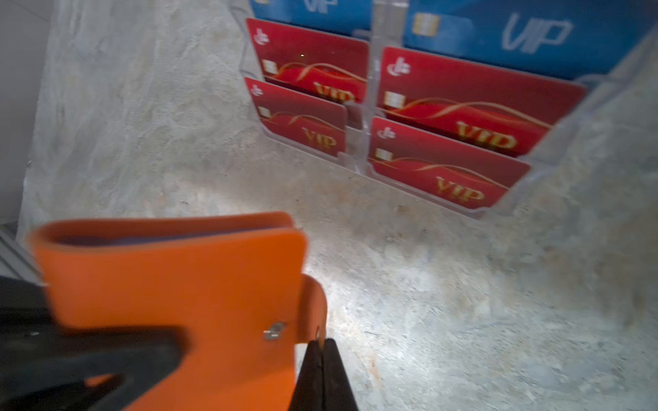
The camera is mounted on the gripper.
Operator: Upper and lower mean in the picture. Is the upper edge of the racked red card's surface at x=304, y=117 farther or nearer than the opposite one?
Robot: Nearer.
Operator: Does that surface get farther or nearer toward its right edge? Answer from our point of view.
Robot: Nearer.
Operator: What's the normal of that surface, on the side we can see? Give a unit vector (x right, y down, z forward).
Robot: x=-0.48, y=0.77, z=-0.43
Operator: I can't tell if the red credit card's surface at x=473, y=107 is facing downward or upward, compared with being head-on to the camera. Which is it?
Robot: Down.
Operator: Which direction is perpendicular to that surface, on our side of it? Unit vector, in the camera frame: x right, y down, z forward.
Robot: x=-0.48, y=0.77, z=-0.43
